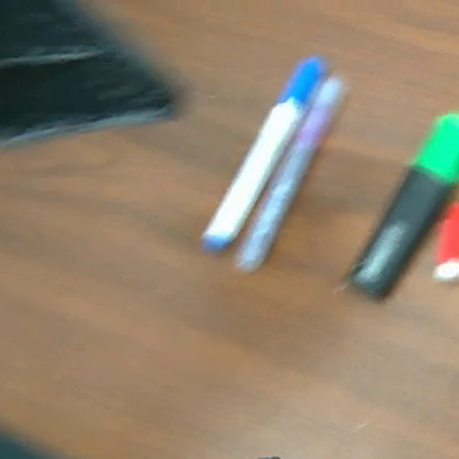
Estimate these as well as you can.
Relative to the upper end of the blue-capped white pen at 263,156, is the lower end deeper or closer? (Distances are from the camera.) Closer
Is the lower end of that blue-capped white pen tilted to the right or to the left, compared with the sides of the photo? Left
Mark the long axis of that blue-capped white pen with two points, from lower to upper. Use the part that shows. 211,251 and 318,57
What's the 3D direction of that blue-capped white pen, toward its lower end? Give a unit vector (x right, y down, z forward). x=-0.49, y=0.87, z=-0.07
